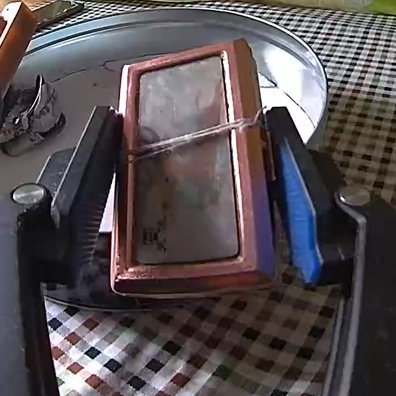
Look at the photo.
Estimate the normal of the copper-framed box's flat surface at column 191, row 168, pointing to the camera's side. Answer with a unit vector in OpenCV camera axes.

(-0.28, -0.28, -0.92)

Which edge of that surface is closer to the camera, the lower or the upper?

The lower edge

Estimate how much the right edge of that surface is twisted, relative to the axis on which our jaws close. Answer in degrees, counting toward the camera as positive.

18

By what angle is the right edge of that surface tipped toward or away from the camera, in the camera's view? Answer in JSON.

{"direction": "toward", "degrees": 18}

